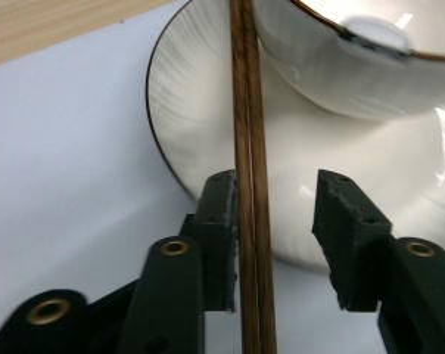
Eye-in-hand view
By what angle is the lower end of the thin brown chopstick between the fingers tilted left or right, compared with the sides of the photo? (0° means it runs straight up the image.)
3° right.

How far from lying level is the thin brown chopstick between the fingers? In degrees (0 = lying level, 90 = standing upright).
6°.

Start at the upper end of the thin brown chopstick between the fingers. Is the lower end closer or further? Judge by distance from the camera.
Closer.

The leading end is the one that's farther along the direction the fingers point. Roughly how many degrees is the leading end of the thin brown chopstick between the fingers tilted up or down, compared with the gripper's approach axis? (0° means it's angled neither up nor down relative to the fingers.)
53° up.

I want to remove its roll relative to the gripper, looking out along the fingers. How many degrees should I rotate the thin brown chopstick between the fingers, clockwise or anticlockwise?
Turn it 4° clockwise.

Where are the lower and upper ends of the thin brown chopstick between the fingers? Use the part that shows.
261,353 and 241,0

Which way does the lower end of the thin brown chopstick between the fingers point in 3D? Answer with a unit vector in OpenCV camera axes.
[0.02, 0.94, -0.34]

